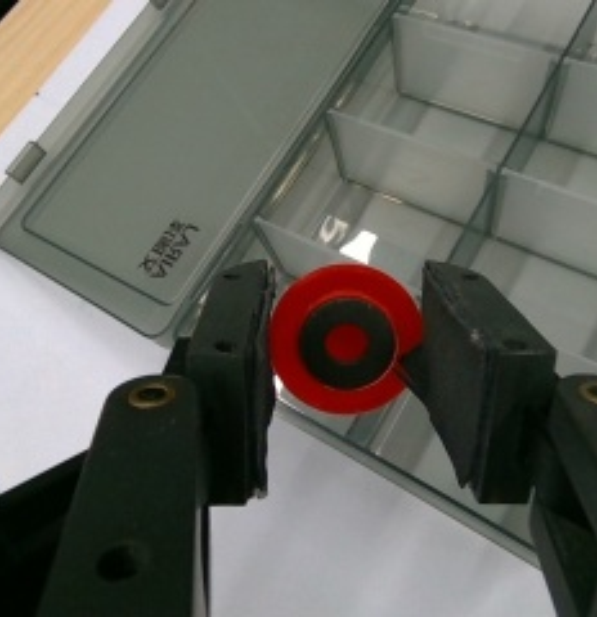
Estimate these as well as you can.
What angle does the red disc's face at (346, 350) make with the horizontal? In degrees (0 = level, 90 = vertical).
21 deg
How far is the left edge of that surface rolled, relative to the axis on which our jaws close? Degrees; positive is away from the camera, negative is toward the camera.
0
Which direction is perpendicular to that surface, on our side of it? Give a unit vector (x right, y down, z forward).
[-0.01, -0.08, -1.00]
